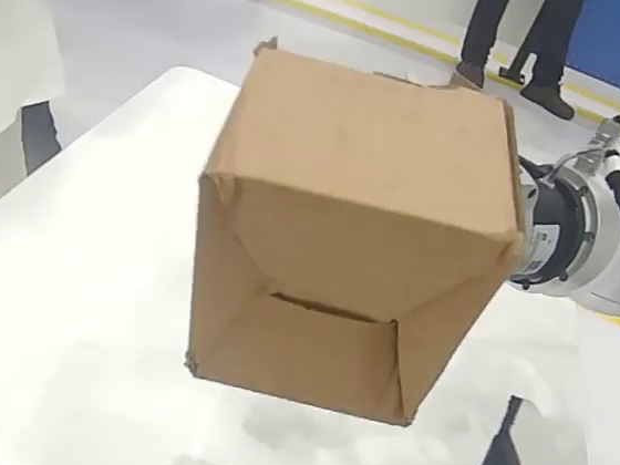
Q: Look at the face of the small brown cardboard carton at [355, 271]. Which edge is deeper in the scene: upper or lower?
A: the lower edge
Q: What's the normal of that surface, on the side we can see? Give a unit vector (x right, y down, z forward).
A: x=-0.12, y=0.60, z=-0.79
